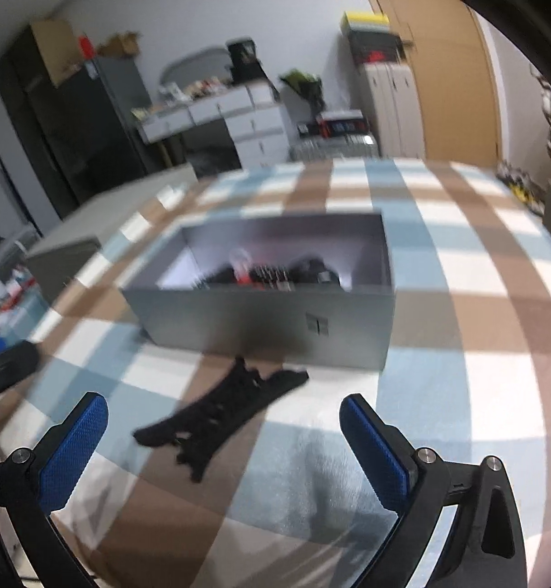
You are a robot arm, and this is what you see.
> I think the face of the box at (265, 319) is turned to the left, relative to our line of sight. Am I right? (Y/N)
Y
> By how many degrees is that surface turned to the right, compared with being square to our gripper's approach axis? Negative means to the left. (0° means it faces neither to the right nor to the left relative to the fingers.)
-27
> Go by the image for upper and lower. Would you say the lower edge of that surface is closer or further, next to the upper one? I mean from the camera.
Further.
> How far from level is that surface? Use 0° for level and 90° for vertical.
89°.
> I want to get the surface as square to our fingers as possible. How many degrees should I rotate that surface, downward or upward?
Turn it 33° upward.
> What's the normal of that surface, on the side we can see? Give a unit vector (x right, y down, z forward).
[-0.27, 0.64, -0.72]
